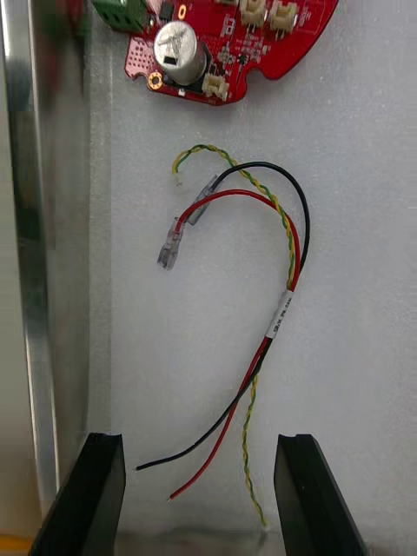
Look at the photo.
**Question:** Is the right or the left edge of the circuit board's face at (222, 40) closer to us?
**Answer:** Right

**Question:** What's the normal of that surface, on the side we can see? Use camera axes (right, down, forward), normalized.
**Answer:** [-0.25, 0.19, -0.95]

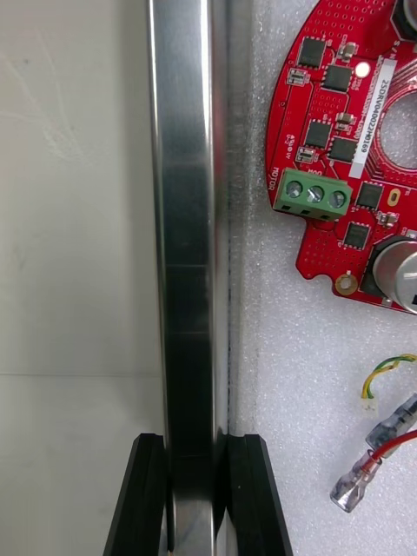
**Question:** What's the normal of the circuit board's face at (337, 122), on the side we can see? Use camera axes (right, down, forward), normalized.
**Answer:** [-0.06, 0.22, -0.97]

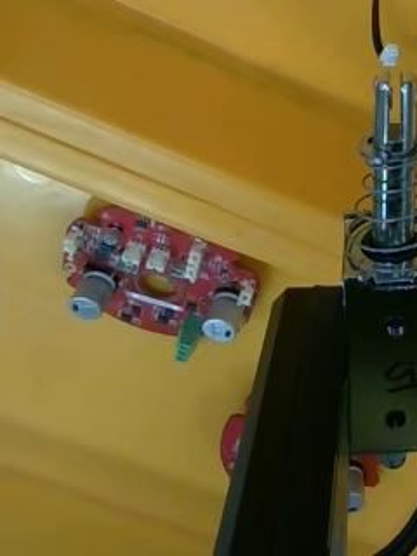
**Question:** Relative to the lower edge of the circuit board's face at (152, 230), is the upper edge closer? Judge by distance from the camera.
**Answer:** Yes

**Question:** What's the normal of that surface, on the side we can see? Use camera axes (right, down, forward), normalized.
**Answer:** [-0.27, 0.78, -0.57]

